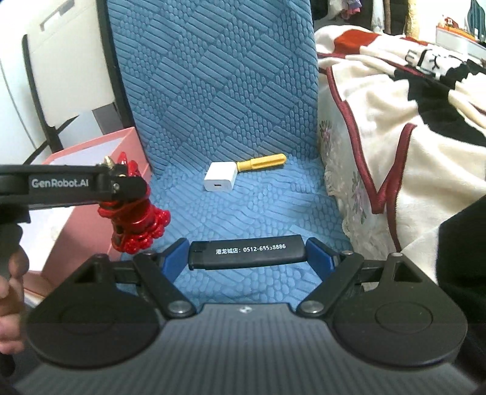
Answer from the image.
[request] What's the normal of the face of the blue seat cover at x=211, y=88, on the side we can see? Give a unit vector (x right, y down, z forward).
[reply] (-0.06, 0.60, -0.80)
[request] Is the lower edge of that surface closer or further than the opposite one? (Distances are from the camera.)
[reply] Further
